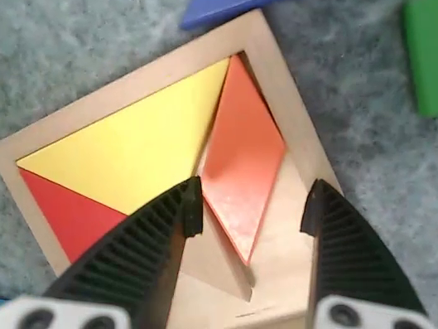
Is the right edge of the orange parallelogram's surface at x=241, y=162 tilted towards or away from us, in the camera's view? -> towards us
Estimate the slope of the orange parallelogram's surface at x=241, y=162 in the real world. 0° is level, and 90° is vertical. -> 7°
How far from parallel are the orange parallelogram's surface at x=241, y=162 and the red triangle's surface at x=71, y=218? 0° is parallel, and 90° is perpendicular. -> 4°
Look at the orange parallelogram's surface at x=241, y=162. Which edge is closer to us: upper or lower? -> the upper edge
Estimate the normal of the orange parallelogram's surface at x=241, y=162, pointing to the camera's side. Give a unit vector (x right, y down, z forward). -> (-0.19, 0.36, -0.91)
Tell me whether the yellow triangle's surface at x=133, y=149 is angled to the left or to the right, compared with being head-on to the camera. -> to the left
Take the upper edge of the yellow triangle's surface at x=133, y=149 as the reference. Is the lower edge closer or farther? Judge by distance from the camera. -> farther
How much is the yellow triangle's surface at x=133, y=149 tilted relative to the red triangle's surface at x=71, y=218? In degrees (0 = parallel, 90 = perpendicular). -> 1°
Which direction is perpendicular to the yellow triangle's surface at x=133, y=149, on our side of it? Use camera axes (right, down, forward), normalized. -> (-0.24, 0.32, -0.92)
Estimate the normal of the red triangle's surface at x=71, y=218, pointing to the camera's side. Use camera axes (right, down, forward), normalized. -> (-0.23, 0.30, -0.93)
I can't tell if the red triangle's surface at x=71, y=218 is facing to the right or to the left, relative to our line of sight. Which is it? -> to the left
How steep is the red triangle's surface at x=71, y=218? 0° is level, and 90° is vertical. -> 5°
